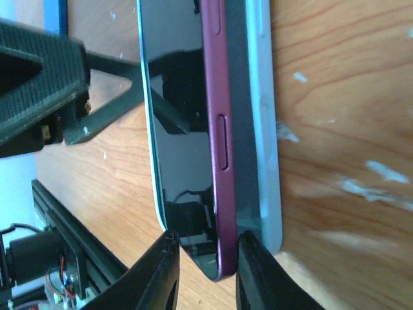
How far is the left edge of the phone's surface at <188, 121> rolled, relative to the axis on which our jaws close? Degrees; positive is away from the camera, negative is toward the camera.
54
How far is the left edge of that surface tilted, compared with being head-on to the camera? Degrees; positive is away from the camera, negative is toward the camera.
59
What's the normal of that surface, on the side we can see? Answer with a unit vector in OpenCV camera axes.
(-0.82, 0.08, -0.56)
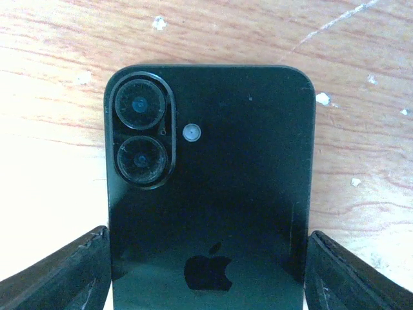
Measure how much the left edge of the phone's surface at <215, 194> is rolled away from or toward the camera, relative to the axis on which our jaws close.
Toward by 2°.
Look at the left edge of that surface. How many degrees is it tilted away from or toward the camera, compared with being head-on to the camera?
Toward by 3°.
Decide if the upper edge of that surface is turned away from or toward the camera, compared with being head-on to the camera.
Toward.
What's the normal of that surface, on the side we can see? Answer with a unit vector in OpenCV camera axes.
(0.02, 0.13, -0.99)
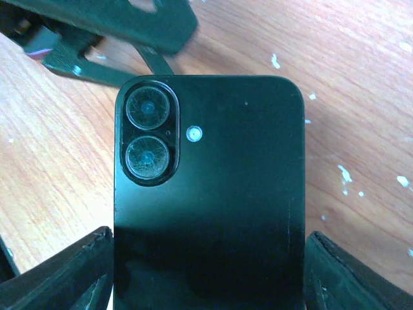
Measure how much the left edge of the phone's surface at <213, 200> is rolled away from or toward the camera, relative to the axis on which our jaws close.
Toward by 1°.
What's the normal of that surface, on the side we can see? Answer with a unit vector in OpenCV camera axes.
(-0.01, -0.06, -1.00)
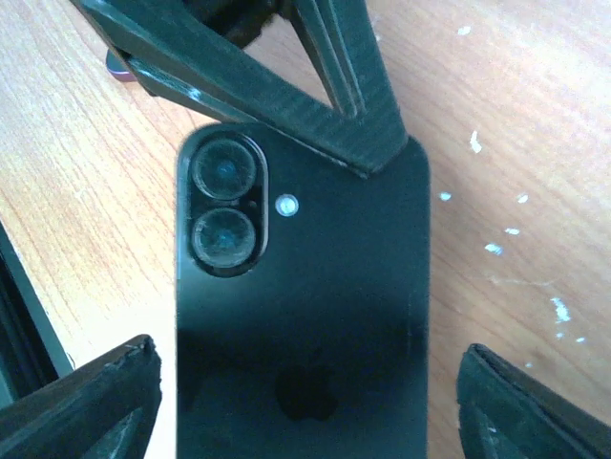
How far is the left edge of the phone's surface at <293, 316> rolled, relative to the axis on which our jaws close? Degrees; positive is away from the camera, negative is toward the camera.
-13
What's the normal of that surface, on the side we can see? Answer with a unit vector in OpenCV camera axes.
(0.20, -0.07, -0.98)
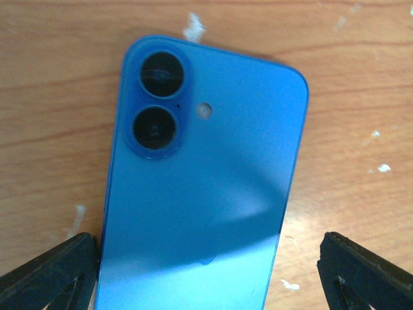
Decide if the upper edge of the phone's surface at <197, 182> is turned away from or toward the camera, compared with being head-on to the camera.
Toward.
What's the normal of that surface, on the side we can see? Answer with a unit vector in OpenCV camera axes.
(0.22, 0.16, -0.96)
